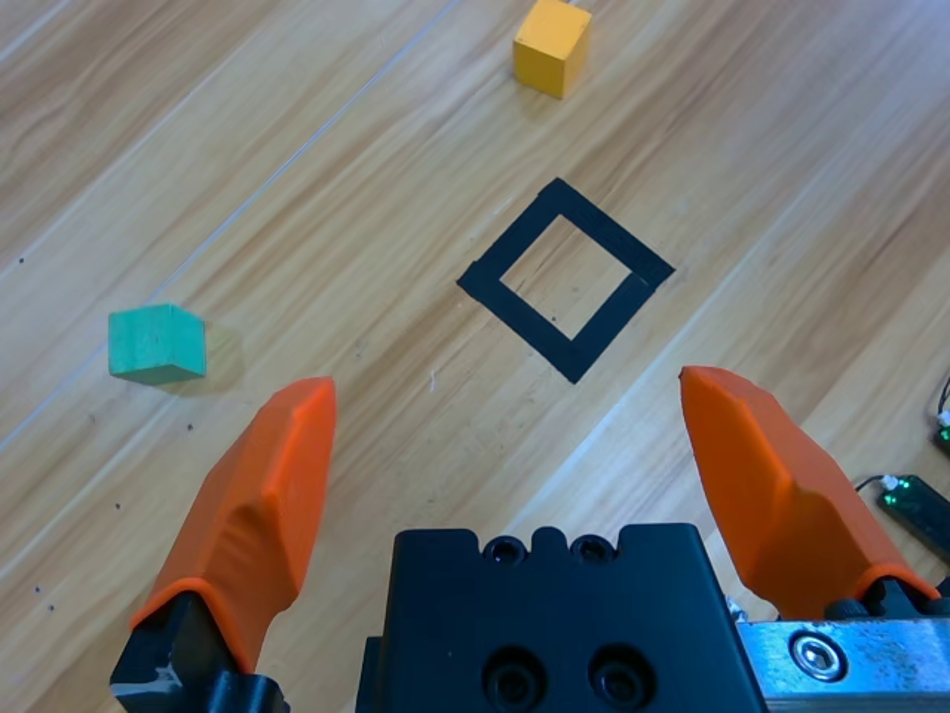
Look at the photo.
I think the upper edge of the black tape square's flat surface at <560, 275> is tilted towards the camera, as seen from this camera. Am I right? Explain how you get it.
Normal (right, down, forward): [-0.07, -0.22, -0.97]
Result: no
